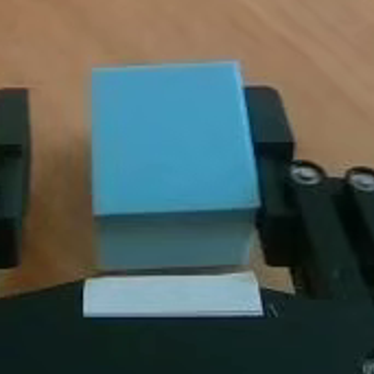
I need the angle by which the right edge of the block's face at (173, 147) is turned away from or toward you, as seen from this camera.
Away by 2°.
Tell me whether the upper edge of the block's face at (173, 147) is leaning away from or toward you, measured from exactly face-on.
Away.
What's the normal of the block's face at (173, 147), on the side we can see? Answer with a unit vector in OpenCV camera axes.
x=0.04, y=-0.41, z=-0.91
